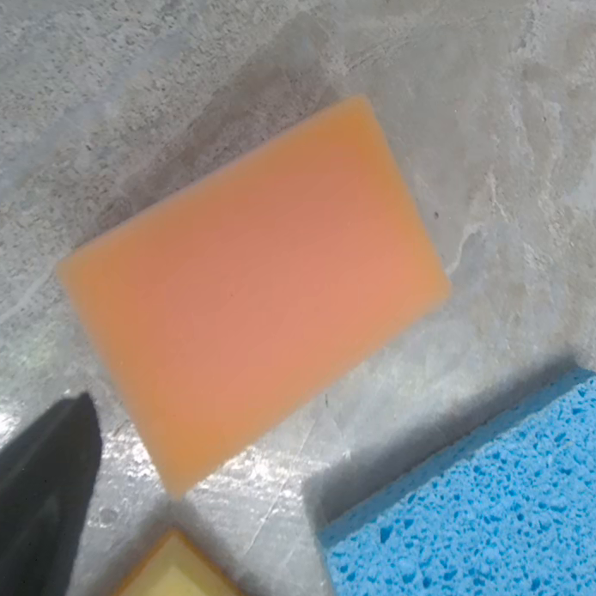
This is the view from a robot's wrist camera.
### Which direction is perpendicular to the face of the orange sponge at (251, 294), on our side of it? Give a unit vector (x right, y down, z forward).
x=0.19, y=0.22, z=-0.96

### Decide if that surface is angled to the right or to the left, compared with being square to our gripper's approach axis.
Right.

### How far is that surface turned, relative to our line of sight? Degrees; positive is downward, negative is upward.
13

